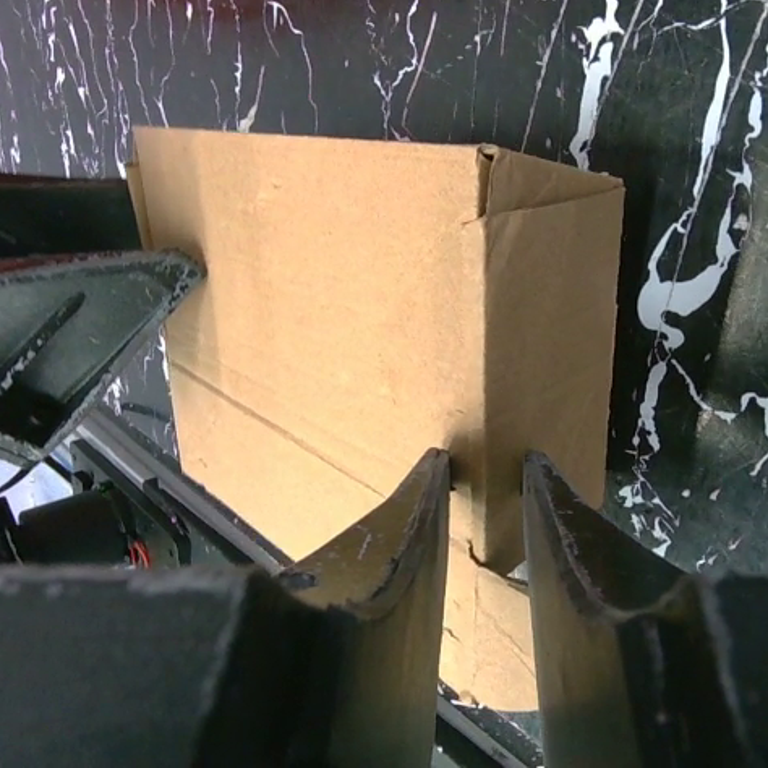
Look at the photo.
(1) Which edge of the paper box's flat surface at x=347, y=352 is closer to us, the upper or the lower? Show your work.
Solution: Normal (right, down, forward): x=-0.79, y=0.25, z=-0.56
Result: upper
